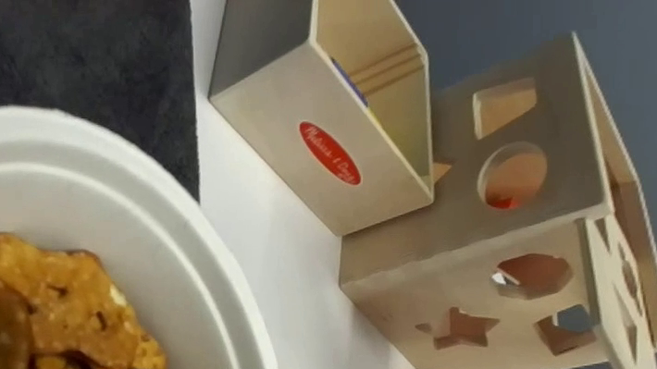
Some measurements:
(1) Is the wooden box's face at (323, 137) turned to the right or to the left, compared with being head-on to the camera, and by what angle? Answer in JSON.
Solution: {"direction": "left", "degrees": 1}
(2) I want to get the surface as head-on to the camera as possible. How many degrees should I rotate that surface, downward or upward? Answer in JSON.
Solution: {"turn": "up", "degrees": 43}
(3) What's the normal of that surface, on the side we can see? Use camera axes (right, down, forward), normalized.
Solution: [-0.01, 0.73, -0.68]
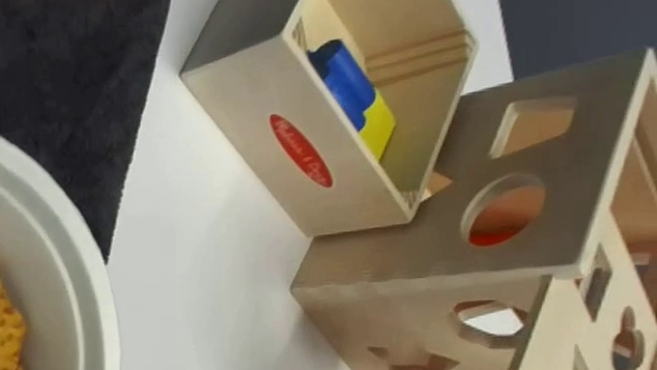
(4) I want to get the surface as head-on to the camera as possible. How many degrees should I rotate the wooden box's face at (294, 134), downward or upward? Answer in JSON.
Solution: {"turn": "up", "degrees": 47}
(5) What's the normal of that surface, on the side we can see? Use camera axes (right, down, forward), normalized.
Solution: [-0.26, 0.74, -0.62]
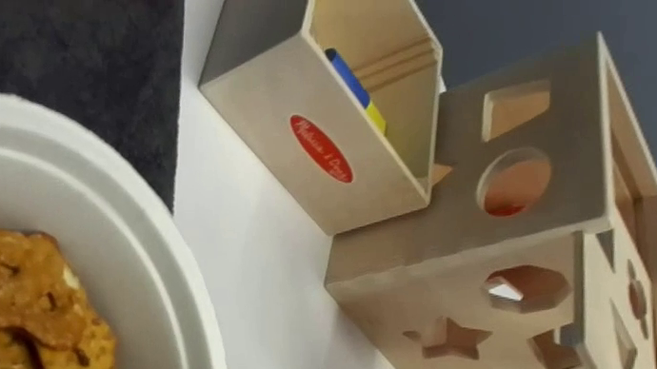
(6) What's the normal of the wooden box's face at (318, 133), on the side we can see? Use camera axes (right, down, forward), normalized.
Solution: [-0.09, 0.73, -0.68]
